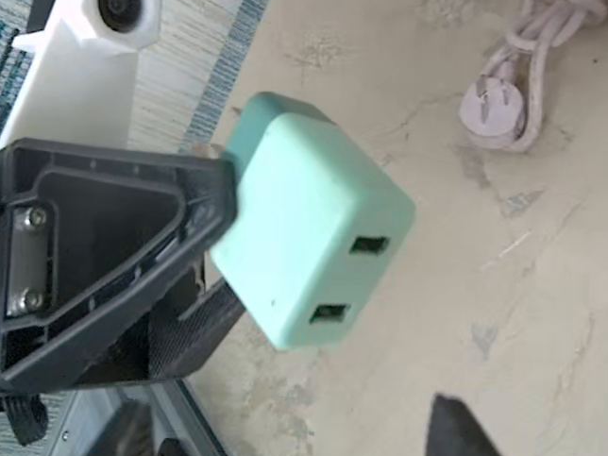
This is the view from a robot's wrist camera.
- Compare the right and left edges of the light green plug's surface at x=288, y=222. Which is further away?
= Left.
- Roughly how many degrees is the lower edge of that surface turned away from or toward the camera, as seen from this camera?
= Toward by 2°.
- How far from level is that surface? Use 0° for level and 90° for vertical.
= 15°.
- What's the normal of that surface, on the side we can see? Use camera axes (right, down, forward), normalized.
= [-0.67, -0.02, -0.74]
